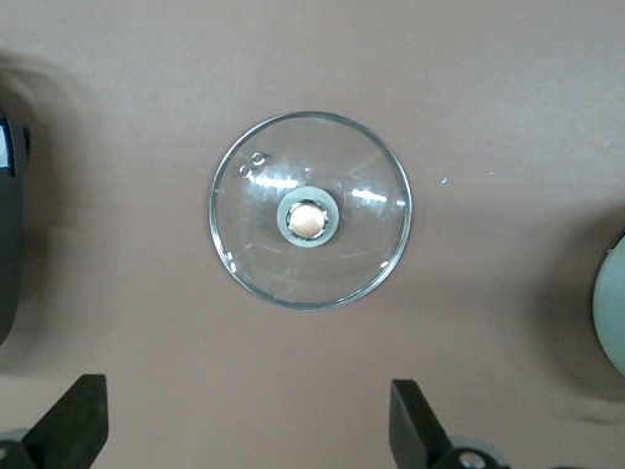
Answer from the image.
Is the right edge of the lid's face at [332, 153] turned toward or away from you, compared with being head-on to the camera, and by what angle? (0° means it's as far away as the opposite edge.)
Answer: 3 degrees away
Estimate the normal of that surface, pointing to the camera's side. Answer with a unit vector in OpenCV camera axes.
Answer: (0.02, 0.17, -0.99)
